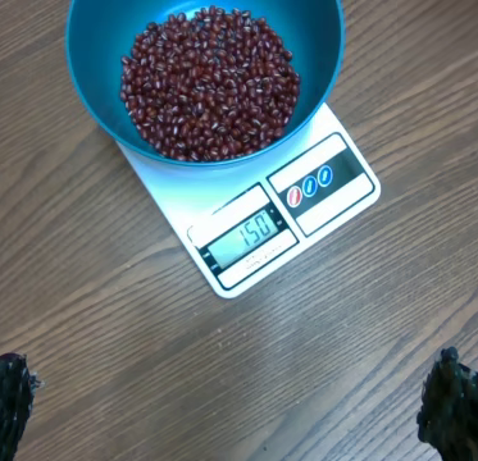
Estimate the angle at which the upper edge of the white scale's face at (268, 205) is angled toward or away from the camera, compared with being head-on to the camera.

away by 6 deg

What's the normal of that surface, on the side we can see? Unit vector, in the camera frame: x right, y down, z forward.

x=0.06, y=-0.04, z=-1.00

